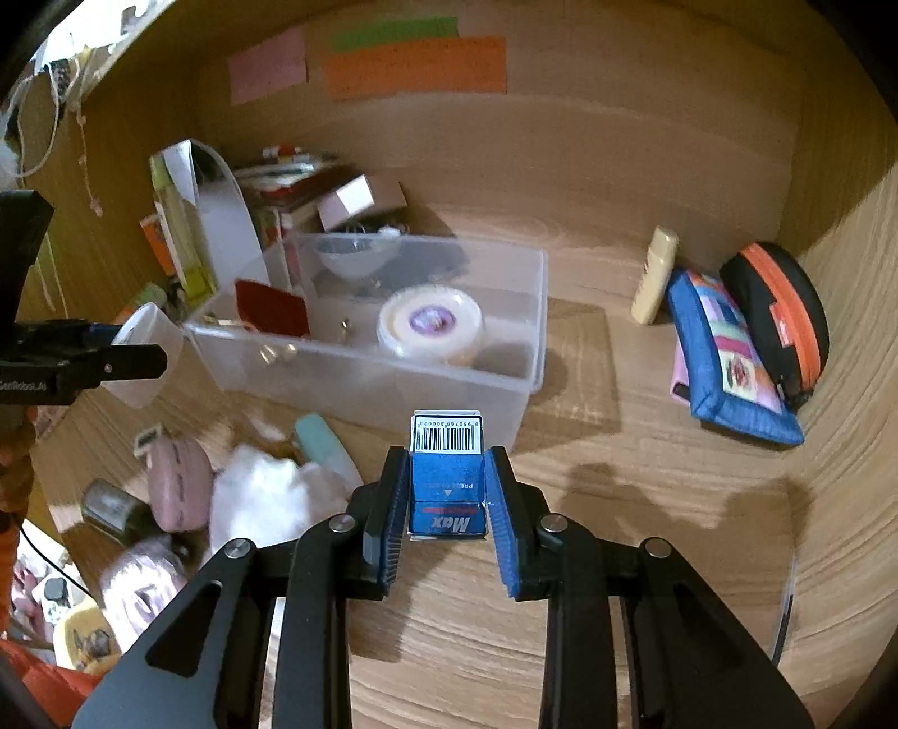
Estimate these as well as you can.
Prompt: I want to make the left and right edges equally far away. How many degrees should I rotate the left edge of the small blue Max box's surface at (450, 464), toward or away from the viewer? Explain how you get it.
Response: Normal (right, down, forward): (0.02, -0.60, -0.80)
Result: turn it away from the viewer by 2°

